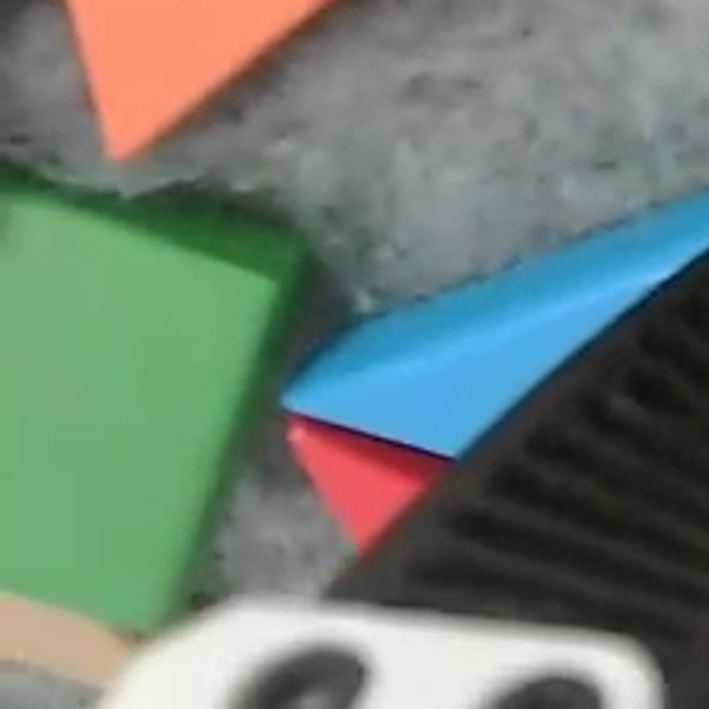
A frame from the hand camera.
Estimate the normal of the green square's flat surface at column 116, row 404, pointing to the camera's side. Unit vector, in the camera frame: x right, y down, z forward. [-0.34, 0.45, -0.83]
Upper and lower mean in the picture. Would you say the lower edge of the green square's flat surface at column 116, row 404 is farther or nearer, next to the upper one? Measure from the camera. Farther
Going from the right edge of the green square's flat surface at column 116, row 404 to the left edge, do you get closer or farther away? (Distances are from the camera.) Farther away
